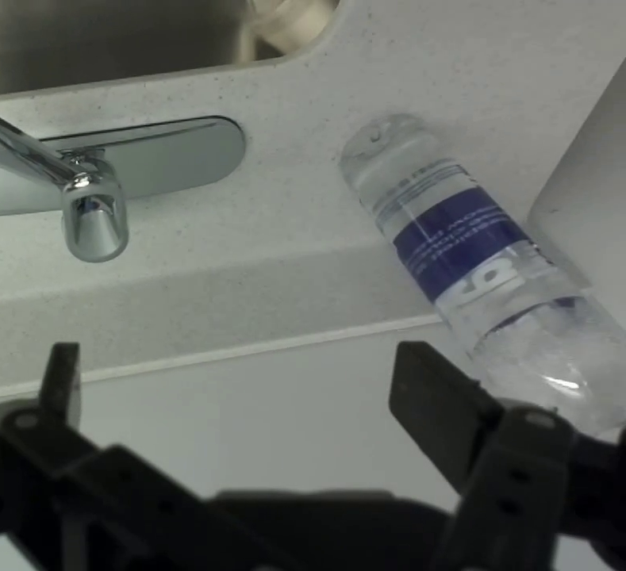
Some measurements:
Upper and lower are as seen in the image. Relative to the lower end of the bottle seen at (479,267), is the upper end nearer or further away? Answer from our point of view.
Further away.
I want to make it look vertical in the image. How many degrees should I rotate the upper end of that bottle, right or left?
Turn it right by 39 degrees.
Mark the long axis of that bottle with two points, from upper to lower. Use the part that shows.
(364,126) and (616,436)
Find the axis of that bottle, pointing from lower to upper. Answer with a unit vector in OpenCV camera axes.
(-0.38, -0.74, 0.55)
